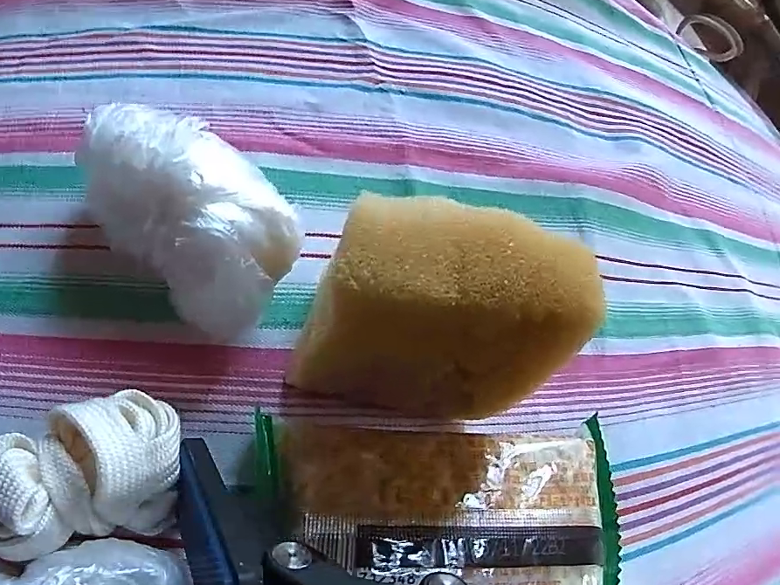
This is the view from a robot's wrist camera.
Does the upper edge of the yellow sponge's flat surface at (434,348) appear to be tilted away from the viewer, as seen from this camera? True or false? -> false
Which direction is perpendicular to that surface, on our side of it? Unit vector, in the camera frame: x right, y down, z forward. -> [0.01, 0.81, -0.59]
